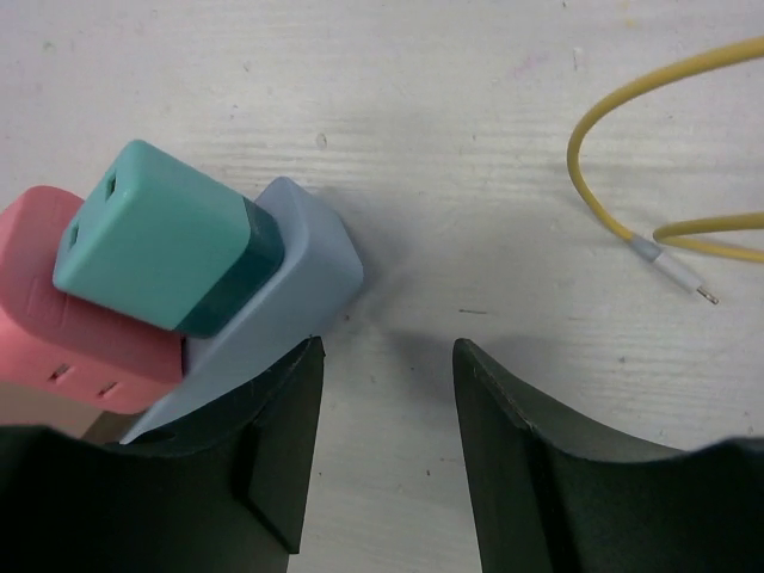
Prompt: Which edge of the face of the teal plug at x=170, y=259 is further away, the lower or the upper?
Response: The lower edge.

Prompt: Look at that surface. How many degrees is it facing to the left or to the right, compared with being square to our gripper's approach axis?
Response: To the right by 23°.

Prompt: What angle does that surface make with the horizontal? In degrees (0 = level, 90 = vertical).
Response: 52°.

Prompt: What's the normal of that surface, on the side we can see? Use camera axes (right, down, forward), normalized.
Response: x=0.38, y=0.64, z=-0.67

